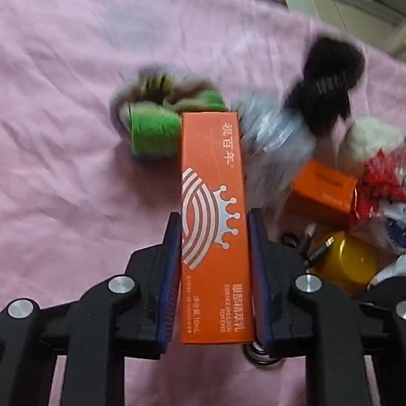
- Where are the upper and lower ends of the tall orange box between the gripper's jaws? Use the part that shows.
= column 209, row 112 and column 219, row 343
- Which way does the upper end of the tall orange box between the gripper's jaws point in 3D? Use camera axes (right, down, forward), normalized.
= [-0.03, -0.93, 0.36]
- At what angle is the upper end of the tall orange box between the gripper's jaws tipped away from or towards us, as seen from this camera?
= 19 degrees away from us
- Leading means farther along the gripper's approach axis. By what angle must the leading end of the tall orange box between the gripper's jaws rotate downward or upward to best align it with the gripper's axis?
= turn it 43 degrees downward
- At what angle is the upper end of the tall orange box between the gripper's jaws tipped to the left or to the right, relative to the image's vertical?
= 3 degrees to the left
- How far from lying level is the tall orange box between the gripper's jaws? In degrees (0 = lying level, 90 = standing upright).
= 1 degree
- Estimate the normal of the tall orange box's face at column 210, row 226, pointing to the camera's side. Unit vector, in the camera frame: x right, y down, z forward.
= [0.00, -0.36, -0.93]
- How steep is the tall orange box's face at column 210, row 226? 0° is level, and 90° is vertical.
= 15 degrees
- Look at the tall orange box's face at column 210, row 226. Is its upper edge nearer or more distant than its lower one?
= more distant
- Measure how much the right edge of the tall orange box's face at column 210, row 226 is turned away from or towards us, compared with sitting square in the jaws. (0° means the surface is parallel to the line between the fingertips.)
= 1 degree away from us
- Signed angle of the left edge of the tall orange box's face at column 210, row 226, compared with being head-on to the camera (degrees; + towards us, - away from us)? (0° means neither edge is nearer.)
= 1
